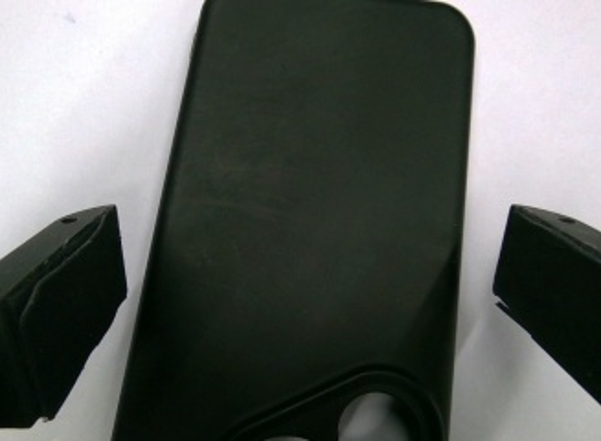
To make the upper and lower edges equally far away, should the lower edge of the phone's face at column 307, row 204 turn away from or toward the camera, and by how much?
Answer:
Turn it 13° away from the camera.
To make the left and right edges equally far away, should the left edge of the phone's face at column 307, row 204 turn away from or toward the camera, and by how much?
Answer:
Turn it 4° away from the camera.
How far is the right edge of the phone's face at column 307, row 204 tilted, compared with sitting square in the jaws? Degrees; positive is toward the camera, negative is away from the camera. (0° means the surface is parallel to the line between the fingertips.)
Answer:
0
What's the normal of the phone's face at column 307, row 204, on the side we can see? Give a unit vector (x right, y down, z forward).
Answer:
[0.04, -0.18, -0.98]
